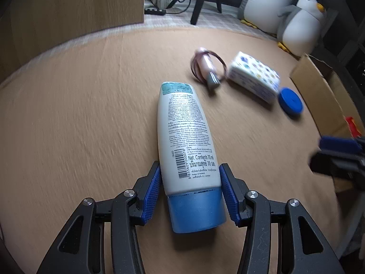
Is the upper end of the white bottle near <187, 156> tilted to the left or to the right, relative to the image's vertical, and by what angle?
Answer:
10° to the left.
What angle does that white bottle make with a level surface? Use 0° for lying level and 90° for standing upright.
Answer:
3°.
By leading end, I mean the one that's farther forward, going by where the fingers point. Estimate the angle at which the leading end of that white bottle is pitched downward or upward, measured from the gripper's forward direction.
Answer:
45° upward.
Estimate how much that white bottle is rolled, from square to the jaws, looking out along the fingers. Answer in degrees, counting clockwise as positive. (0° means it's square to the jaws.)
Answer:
-14
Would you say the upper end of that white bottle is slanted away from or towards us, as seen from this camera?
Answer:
Away from us.
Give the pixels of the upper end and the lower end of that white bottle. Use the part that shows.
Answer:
<174, 80> and <201, 230>
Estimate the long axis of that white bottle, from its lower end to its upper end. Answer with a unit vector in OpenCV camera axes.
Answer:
[-0.15, -0.89, 0.44]
